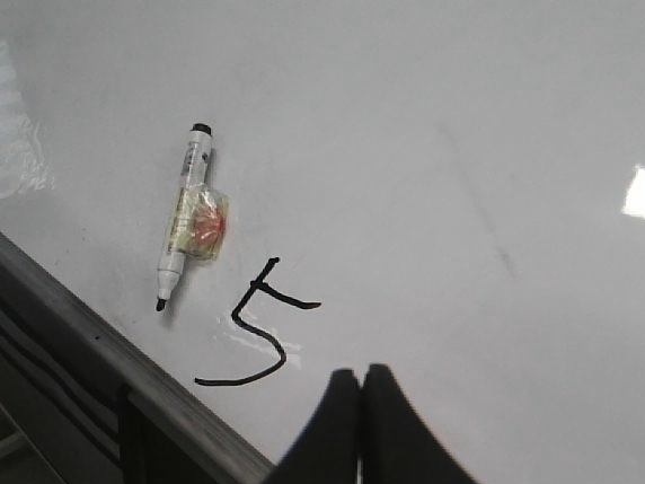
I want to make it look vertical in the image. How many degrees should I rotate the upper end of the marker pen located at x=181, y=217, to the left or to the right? Turn it 13° to the left.
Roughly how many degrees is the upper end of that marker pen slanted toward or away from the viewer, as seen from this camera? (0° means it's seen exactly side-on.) 15° away from the viewer.
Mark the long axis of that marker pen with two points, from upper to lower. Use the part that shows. x=203, y=124 and x=159, y=311
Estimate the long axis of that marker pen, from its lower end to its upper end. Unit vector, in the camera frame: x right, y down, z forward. [0.16, -0.95, 0.25]
